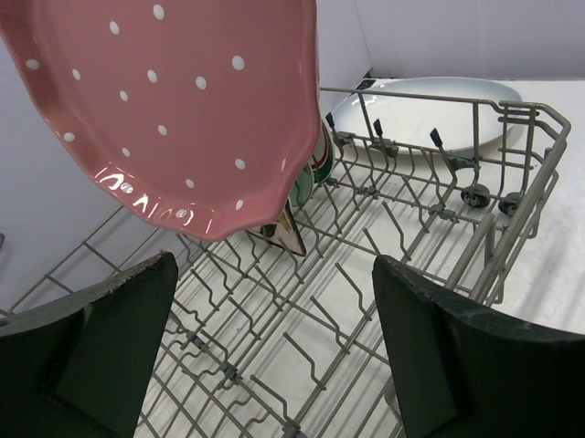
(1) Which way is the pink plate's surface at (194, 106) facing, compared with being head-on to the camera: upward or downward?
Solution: down
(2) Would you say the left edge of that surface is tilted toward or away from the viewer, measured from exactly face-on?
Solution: away
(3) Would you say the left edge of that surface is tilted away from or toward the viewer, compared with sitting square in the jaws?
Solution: away
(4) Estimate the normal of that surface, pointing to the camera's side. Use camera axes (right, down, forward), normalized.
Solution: [-0.42, 0.50, -0.76]
